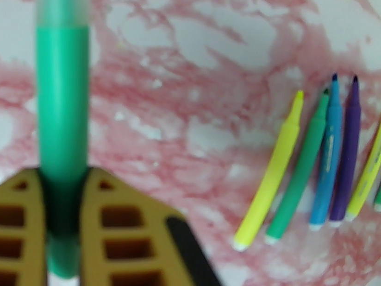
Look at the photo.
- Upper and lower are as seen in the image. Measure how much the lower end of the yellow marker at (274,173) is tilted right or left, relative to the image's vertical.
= 22 deg left
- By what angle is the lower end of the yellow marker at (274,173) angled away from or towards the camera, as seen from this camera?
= 1 deg towards
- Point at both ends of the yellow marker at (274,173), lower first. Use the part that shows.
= (237,250) and (300,90)
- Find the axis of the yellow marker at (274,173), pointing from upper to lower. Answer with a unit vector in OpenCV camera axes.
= (-0.36, 0.93, -0.02)
